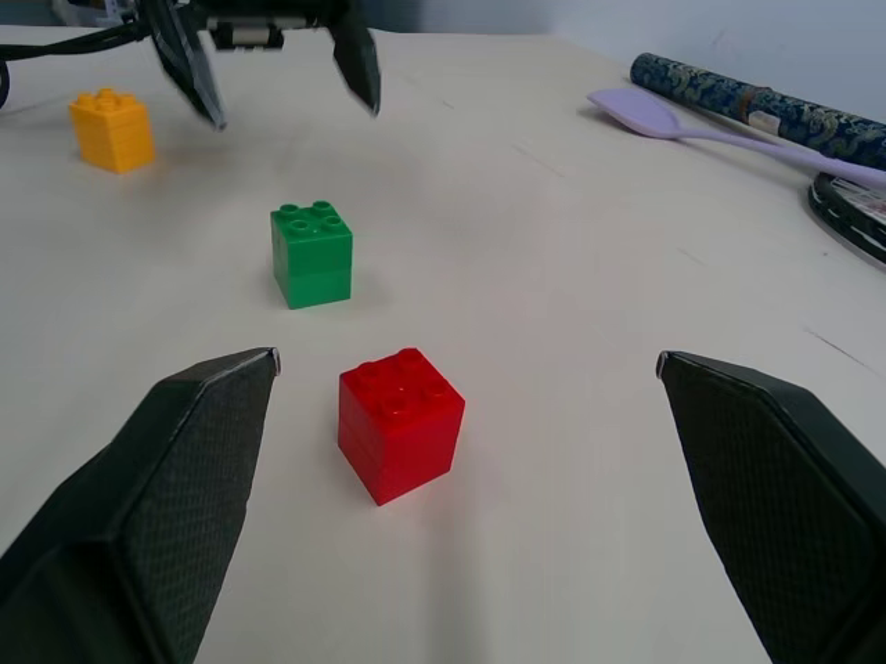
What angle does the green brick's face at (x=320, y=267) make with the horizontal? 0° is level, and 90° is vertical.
87°
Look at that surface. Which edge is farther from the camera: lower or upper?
The lower edge
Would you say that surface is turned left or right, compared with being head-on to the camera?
Right
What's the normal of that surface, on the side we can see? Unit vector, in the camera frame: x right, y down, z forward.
x=0.46, y=0.56, z=-0.68
